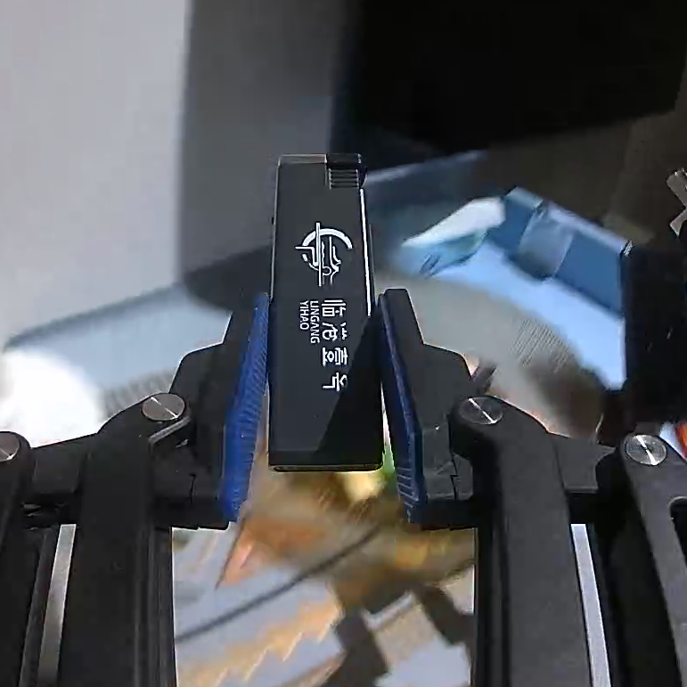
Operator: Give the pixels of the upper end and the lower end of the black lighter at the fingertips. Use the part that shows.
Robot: [317, 154] and [326, 473]
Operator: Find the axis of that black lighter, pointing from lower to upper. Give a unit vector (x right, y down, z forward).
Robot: x=-0.04, y=-0.93, z=0.35
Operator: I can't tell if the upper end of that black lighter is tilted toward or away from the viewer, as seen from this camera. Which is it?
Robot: Away.
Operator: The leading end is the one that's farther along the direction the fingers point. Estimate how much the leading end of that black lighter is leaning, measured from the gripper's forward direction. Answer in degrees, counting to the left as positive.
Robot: 1
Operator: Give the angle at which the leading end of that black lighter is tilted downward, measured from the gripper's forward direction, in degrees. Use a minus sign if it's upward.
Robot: -35
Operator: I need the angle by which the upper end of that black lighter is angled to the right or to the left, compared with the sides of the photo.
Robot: 1° left.
